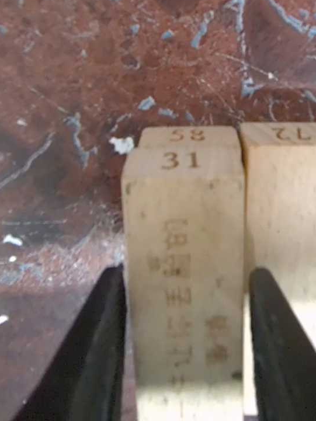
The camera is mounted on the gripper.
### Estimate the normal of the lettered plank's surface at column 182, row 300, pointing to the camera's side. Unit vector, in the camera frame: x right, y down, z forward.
[-0.07, 0.52, -0.85]

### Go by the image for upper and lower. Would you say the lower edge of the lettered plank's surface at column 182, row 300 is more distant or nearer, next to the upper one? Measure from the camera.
More distant

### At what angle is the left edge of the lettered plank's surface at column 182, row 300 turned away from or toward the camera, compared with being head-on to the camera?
1° away from the camera

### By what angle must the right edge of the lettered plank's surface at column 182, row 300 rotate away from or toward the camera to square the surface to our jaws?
0°

